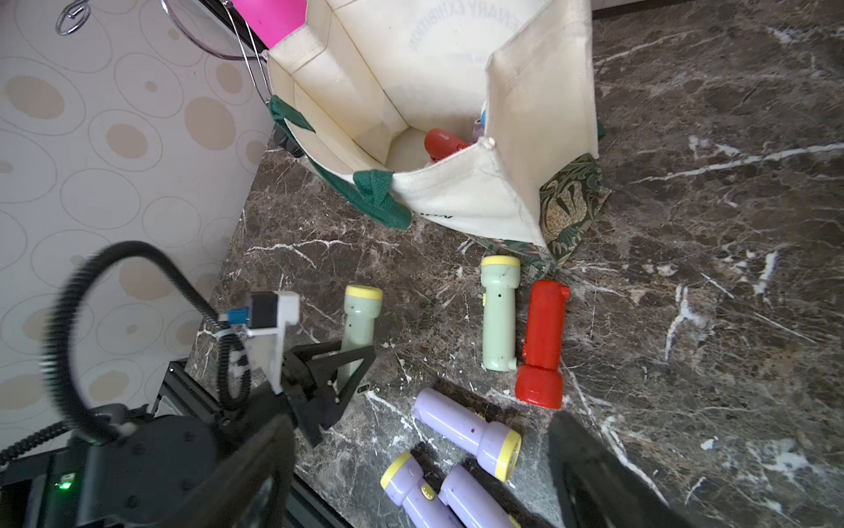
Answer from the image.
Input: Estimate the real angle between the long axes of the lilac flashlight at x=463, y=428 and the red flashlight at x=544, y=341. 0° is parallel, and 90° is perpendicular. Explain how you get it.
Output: Ends: right x=516, y=462; left x=417, y=397
Axis, left to right (right, down, forward): [0.77, 0.22, -0.60]
Other ends: upper x=549, y=280; lower x=537, y=405
Other axis, lower to upper: [0.22, -0.94, 0.27]
Result: 79 degrees
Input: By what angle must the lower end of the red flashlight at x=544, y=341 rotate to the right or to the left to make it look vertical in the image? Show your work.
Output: Ends: lower x=537, y=405; upper x=549, y=280
Result: turn it right by 6 degrees
